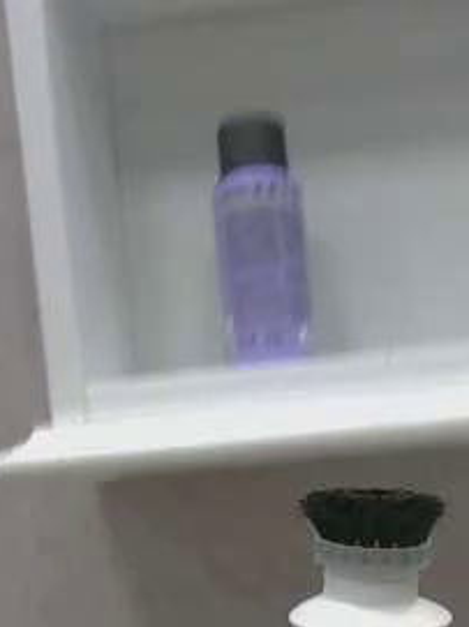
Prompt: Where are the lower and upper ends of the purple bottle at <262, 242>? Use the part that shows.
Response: <270, 360> and <253, 115>

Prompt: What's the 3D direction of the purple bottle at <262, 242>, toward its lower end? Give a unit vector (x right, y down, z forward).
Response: (0.06, 0.97, -0.23)

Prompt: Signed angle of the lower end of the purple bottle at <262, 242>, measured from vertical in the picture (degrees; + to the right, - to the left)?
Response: 4

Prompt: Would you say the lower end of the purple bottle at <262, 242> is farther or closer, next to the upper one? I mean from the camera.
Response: closer

